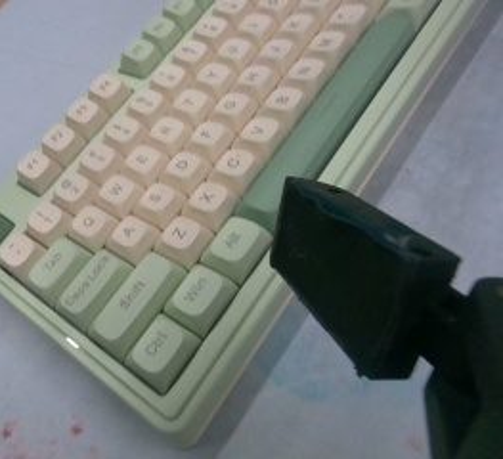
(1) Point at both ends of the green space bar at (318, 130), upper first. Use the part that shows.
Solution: (414, 17) and (244, 219)
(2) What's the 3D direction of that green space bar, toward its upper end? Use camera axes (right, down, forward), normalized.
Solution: [0.56, -0.72, 0.41]
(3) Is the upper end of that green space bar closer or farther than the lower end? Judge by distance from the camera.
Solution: farther
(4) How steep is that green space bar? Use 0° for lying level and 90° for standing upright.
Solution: 1°
